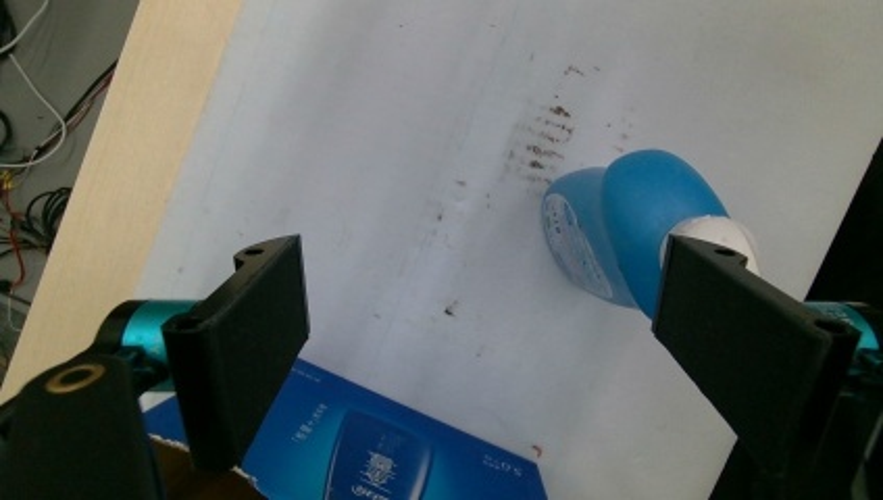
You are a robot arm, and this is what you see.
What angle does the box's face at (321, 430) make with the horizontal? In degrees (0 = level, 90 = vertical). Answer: 89°
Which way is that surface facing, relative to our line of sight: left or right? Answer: right
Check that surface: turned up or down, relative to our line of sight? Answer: up
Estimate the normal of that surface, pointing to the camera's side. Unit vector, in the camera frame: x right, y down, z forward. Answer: (0.40, -0.92, -0.07)
